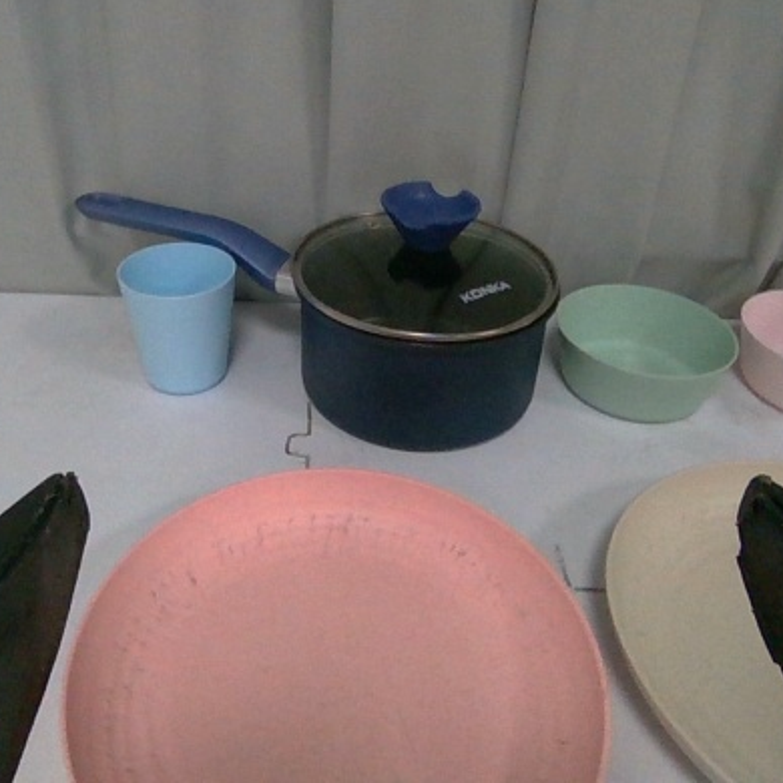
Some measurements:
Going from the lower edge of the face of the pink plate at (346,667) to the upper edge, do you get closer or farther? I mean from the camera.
Farther.

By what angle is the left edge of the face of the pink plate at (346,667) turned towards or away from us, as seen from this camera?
2° towards us.

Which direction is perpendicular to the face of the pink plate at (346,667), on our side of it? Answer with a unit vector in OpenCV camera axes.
(0.05, -0.80, -0.60)

